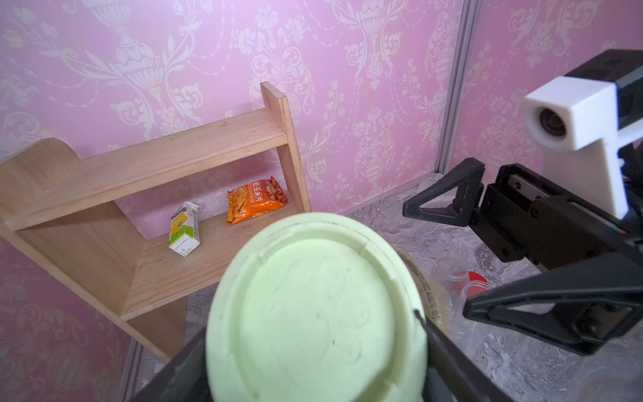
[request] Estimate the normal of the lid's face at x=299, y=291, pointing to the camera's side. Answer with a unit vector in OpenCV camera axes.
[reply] x=0.03, y=-0.53, z=-0.85
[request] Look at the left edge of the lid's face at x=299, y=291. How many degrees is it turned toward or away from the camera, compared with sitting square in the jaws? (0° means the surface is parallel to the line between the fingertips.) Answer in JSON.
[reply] {"direction": "toward", "degrees": 2}
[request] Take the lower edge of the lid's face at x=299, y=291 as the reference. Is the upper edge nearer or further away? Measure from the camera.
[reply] further away
